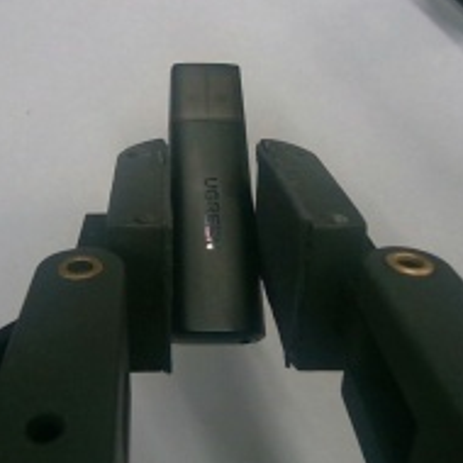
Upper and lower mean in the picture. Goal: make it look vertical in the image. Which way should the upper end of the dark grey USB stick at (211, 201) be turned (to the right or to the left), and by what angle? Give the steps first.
Ends: upper (201, 63); lower (222, 341)
Result: Turn it 4° right.

